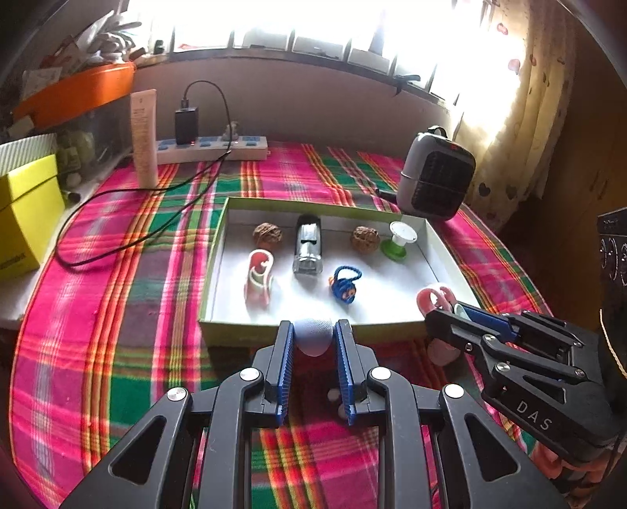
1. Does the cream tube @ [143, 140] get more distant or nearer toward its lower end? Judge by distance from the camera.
More distant
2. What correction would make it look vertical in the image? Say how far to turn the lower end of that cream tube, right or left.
Turn it left by 4 deg
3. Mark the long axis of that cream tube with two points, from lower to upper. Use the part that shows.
[149, 189] and [142, 91]
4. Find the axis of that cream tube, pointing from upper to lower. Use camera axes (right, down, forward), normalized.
x=-0.14, y=0.78, z=0.61
